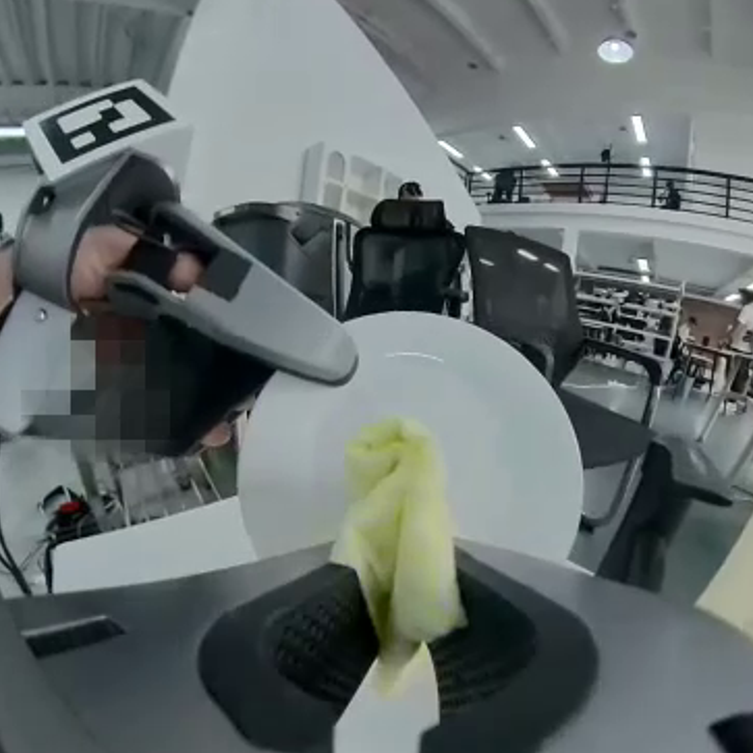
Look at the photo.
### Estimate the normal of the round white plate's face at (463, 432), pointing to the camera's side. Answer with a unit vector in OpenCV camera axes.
(0.02, -0.29, -0.96)

